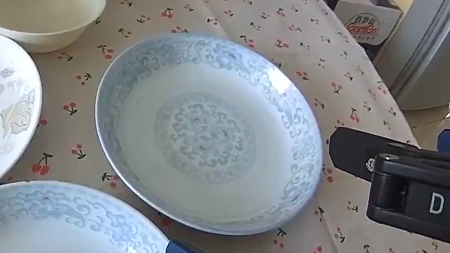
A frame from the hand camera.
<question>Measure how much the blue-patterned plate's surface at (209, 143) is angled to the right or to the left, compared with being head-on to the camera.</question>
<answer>20 deg right</answer>
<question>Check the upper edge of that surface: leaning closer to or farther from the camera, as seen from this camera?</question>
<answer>farther</answer>
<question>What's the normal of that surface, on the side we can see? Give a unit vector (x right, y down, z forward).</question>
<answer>x=0.31, y=-0.56, z=-0.76</answer>
